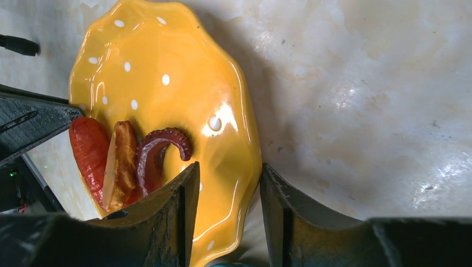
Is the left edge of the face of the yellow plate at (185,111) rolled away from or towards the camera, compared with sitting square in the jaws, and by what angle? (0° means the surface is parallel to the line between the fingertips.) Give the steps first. Normal (right, down, forward): [-0.52, 0.15, -0.84]
Line between the fingertips: [1.00, 0.01, 0.01]
Result: Away from the camera by 31°.
